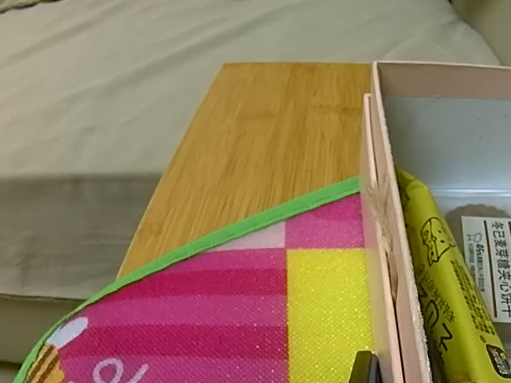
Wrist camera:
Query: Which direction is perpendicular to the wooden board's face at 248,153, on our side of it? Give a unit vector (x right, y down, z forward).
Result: [-0.09, -0.82, -0.57]
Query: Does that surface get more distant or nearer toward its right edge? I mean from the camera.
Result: Nearer
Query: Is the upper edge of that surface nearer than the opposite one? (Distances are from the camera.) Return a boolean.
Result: False
